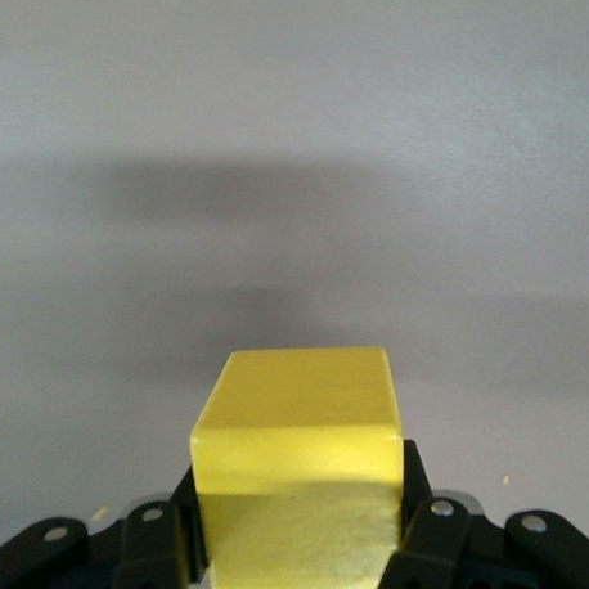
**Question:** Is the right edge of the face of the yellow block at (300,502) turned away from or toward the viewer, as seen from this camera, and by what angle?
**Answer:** 6° toward.

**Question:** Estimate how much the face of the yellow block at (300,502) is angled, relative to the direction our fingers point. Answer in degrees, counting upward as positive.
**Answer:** -3

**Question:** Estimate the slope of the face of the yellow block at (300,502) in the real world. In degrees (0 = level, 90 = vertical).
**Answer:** 4°.

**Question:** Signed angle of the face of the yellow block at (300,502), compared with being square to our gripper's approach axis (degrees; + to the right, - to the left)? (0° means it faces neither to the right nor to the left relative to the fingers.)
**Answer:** -1

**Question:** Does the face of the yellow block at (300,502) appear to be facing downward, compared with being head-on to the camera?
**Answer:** Yep.

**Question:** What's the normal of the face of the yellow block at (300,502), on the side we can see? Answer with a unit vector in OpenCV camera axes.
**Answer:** (-0.11, 0.20, -0.97)

